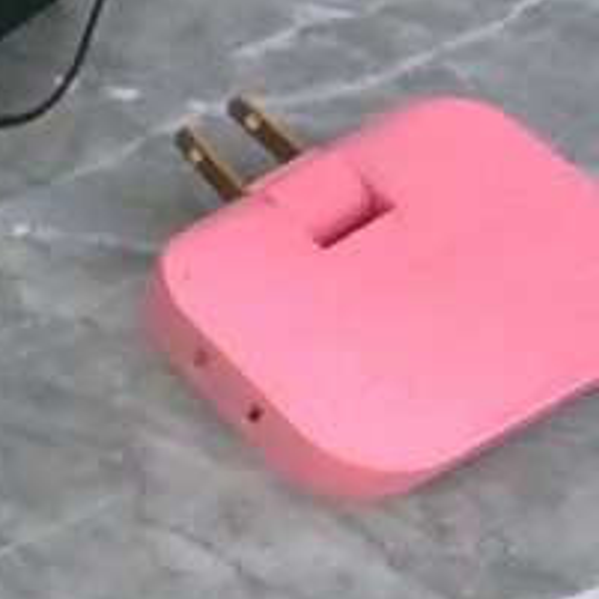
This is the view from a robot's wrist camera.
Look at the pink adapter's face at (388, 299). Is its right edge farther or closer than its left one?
farther
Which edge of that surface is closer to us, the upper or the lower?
the lower edge
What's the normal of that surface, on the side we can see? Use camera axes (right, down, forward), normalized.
(0.29, -0.45, -0.85)
